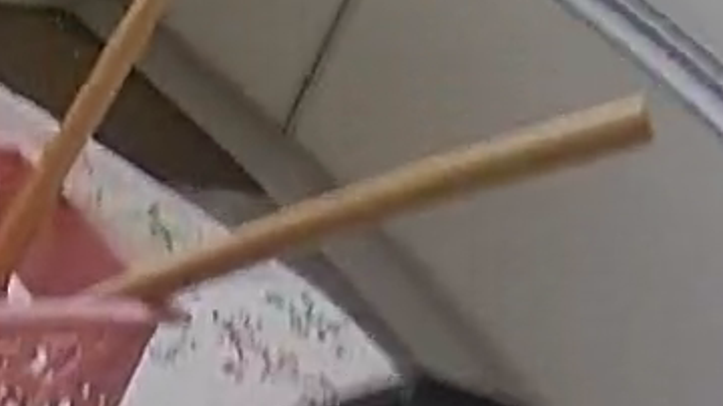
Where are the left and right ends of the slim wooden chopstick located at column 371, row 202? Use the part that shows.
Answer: column 91, row 308 and column 651, row 116
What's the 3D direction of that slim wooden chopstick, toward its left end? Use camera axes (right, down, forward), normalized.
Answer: [-0.89, 0.35, 0.29]
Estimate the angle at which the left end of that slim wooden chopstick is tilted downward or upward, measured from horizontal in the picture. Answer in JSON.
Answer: {"direction": "down", "degrees": 19}
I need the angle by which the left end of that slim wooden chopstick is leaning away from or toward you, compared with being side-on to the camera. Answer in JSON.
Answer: {"direction": "away", "degrees": 17}
